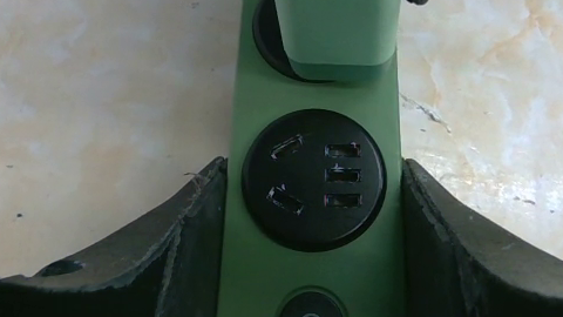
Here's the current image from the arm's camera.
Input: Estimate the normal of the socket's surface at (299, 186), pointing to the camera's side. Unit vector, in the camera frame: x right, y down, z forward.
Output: [-0.07, -0.32, -0.95]
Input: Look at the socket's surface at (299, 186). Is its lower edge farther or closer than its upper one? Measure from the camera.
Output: Closer.
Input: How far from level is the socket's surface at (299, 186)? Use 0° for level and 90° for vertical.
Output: 3 deg.
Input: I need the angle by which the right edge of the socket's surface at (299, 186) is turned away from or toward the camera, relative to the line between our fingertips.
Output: Toward by 1 deg.
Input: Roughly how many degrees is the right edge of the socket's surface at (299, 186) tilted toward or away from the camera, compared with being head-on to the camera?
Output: Toward by 2 deg.
